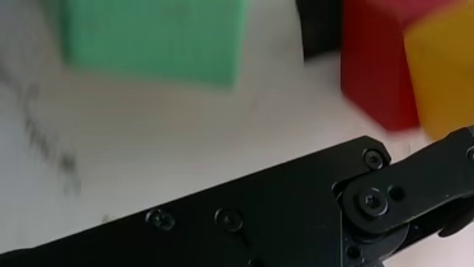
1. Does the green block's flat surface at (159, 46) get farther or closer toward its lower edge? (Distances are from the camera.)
farther
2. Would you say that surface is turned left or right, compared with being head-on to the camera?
right
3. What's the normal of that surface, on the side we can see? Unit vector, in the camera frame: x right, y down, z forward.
x=0.33, y=0.45, z=-0.83
